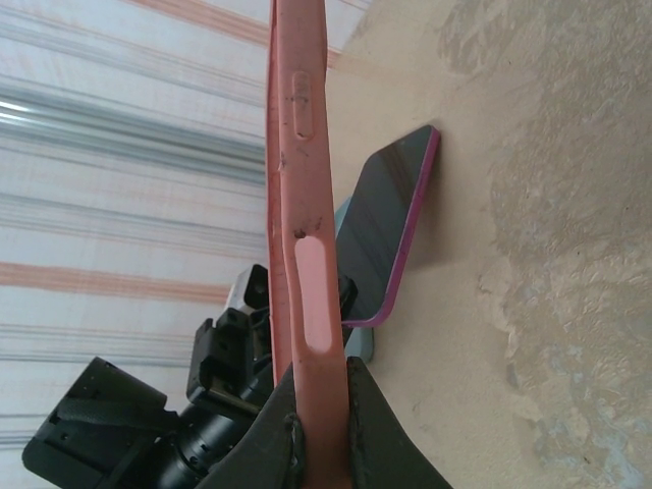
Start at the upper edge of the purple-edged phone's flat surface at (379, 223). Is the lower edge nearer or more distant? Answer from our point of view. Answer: nearer
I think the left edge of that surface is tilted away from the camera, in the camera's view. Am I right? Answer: yes
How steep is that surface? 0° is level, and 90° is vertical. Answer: 23 degrees
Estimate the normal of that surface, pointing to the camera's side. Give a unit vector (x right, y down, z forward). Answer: [-0.76, -0.50, -0.42]
